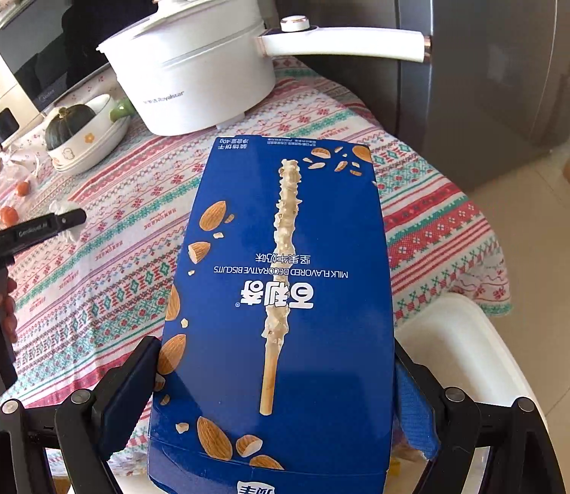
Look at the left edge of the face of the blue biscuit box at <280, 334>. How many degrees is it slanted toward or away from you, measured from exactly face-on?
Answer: 3 degrees away
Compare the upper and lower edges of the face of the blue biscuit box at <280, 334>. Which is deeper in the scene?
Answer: upper
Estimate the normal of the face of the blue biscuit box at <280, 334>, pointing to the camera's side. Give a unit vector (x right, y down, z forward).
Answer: (-0.04, -0.54, -0.84)
